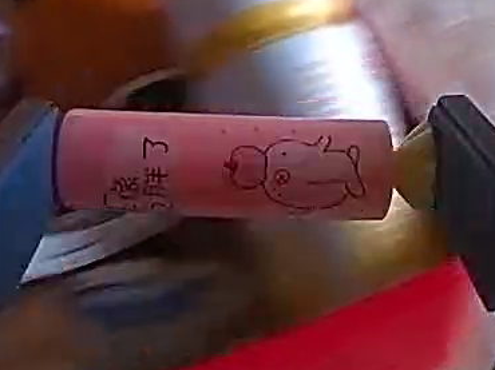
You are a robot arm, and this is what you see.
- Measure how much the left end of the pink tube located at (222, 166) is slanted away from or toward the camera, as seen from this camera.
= away by 2°
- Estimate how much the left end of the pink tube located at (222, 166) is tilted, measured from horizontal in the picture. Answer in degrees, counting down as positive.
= -3
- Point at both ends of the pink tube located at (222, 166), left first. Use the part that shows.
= (51, 154) and (394, 173)
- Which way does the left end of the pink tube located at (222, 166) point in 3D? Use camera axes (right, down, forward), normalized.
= (-1.00, -0.05, 0.00)
